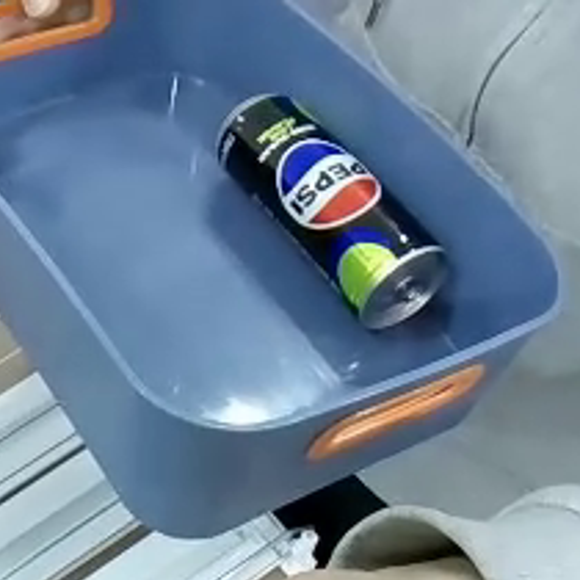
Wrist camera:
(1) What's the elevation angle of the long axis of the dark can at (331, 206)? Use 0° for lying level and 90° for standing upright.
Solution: 0 degrees.
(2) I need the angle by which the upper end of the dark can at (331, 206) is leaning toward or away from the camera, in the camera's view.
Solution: 28 degrees away.
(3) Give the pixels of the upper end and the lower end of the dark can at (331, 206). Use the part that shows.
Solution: (236, 108) and (420, 309)
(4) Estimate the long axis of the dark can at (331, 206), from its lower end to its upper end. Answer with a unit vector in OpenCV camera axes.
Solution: (-0.57, -0.70, 0.43)
